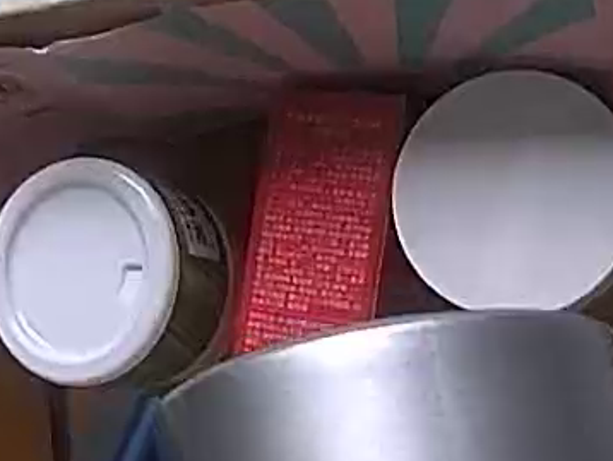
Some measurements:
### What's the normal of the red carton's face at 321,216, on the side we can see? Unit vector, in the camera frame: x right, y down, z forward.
(-0.35, -0.13, -0.93)

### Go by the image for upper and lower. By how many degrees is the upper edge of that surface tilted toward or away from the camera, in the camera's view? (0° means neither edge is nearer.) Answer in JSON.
{"direction": "away", "degrees": 9}

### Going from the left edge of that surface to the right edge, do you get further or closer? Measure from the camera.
closer

